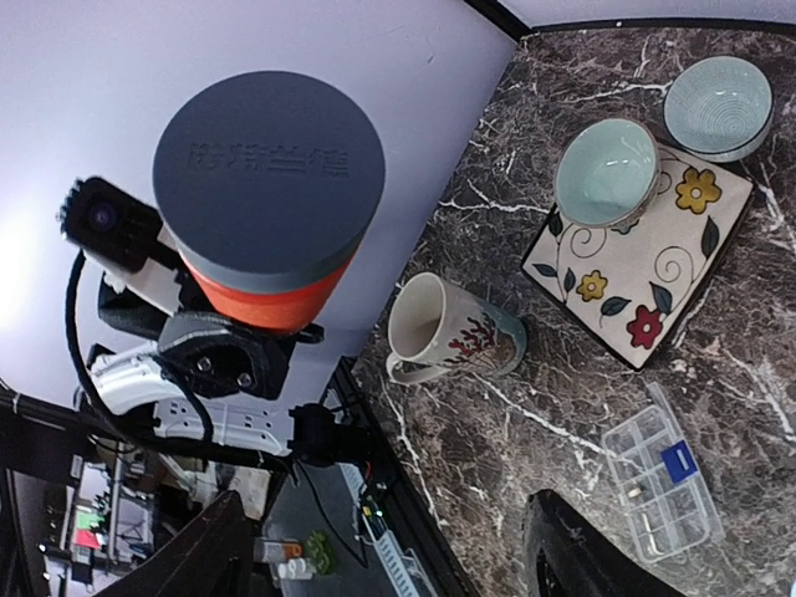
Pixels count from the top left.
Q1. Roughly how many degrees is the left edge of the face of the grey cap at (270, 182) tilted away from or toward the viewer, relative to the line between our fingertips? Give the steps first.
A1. Normal (right, down, forward): (0.25, -0.18, -0.95)
Line between the fingertips: (1.00, -0.01, 0.02)
Result: toward by 14°

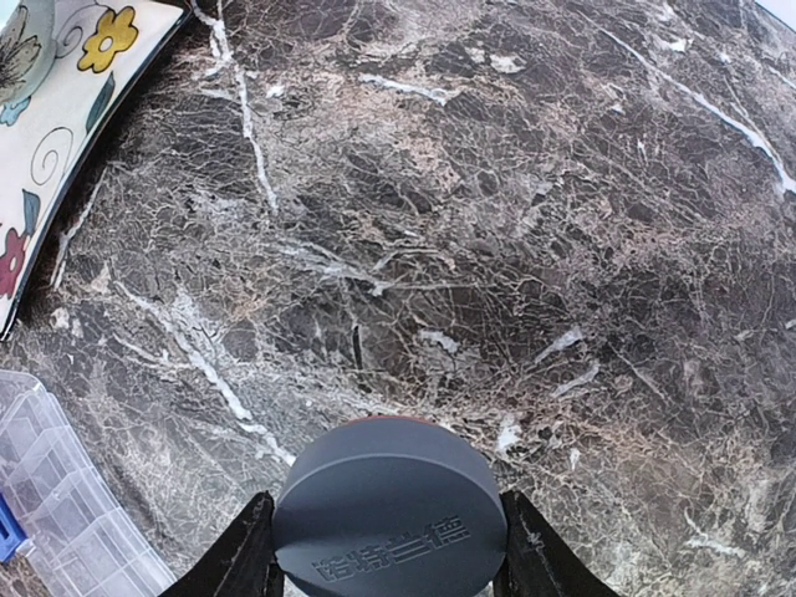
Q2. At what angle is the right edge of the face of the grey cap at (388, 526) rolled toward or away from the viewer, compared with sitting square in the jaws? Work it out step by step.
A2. Normal (right, down, forward): (0.00, 0.13, -0.99)
Line between the fingertips: (1.00, -0.01, 0.02)
Result: toward by 1°

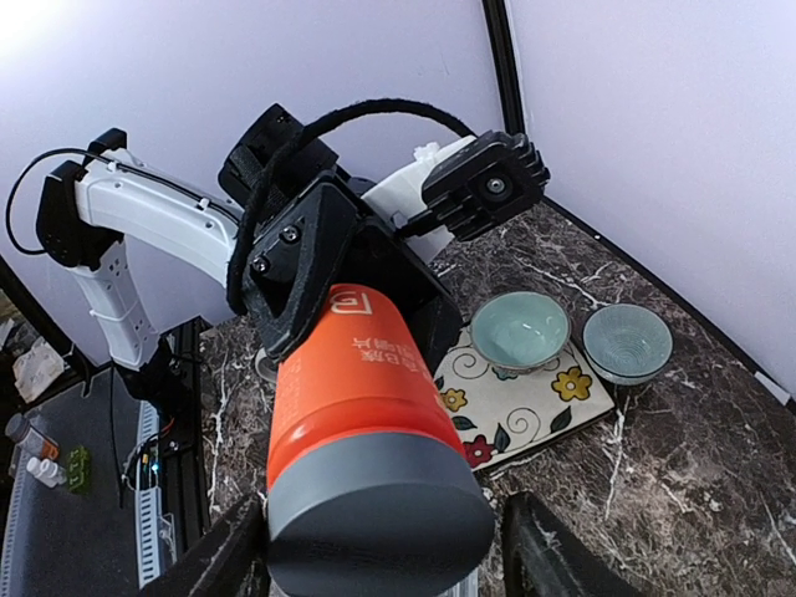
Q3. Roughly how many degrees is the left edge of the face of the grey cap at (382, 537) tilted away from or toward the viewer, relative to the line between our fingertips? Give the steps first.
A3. Normal (right, down, forward): (0.19, 0.28, -0.94)
Line between the fingertips: (1.00, -0.01, 0.02)
Result: toward by 10°

